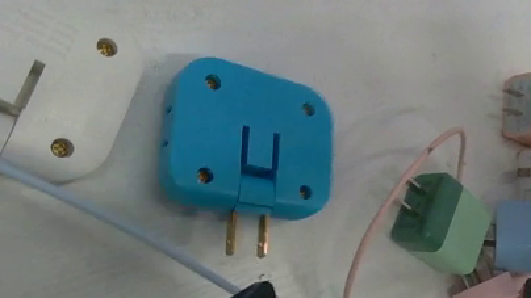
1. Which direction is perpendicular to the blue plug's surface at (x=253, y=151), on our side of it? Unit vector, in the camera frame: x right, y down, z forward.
[0.46, -0.12, -0.88]
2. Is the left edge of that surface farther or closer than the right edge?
Closer.
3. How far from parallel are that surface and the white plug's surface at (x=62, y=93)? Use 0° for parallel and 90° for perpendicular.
1 degree.
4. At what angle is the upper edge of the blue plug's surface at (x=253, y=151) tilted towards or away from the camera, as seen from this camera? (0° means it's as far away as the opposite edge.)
7 degrees away.
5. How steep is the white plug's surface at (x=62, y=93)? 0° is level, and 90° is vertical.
0 degrees.
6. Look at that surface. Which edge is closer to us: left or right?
Left.
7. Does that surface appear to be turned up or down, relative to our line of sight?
Up.
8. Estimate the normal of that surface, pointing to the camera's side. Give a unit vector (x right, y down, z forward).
[0.46, -0.10, -0.88]
